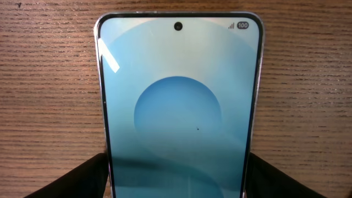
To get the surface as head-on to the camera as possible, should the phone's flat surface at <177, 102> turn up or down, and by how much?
Turn it up by 15 degrees
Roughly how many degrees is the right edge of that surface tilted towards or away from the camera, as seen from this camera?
Towards the camera by 1 degree
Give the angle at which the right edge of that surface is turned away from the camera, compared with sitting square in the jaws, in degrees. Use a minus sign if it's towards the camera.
-1
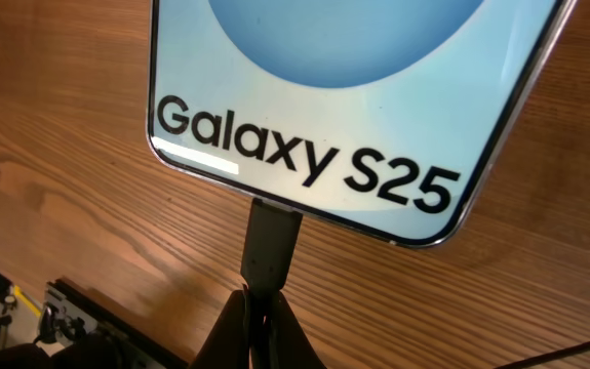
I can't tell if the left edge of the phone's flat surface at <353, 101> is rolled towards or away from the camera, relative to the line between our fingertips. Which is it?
Away from the camera
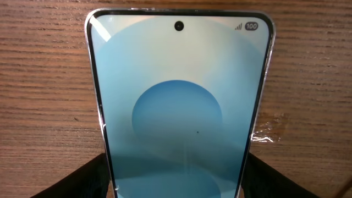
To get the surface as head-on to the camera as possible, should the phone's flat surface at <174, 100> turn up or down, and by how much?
Turn it up by 22 degrees
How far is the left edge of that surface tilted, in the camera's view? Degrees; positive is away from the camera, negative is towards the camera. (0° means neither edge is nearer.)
0
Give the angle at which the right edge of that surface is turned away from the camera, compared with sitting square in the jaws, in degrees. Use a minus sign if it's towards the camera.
1
